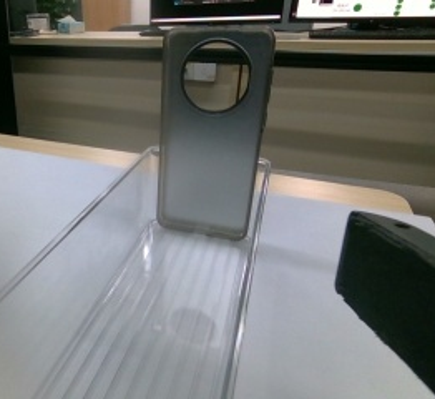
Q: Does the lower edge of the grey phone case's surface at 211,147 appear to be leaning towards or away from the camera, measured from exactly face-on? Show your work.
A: Normal (right, down, forward): x=-0.15, y=0.40, z=-0.90
Result: Away
